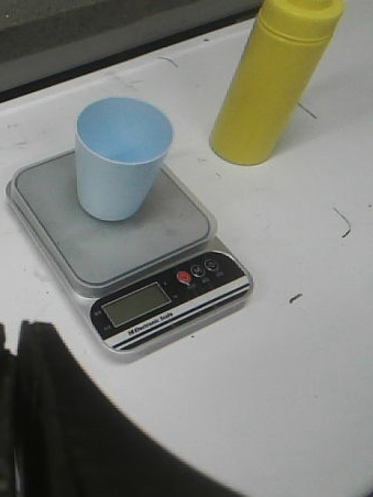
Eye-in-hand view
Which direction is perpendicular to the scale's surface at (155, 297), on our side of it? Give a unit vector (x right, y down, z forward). [0.32, -0.52, -0.79]
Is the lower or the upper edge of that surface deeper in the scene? The upper edge.
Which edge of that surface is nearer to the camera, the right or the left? The left edge.
